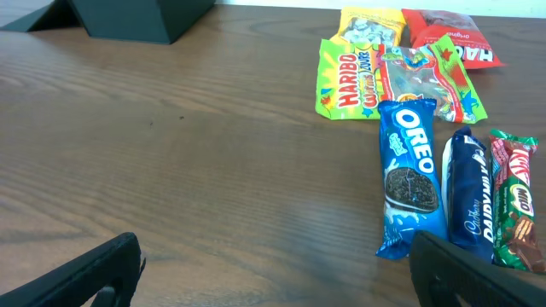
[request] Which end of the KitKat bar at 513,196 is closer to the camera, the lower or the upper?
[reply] lower
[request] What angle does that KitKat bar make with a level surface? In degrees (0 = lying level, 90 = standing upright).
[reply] 3°
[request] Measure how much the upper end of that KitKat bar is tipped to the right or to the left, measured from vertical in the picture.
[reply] 3° left
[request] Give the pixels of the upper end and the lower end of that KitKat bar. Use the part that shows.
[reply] 509,128 and 517,268
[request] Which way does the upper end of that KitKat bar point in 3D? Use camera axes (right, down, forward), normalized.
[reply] [0.44, -0.72, 0.54]
